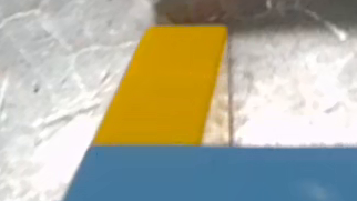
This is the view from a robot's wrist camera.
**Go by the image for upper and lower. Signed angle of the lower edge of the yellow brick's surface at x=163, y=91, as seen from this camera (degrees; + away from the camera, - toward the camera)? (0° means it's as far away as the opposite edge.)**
-61

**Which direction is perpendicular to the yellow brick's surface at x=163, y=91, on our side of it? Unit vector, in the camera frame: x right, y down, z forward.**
(-0.04, -0.87, -0.49)

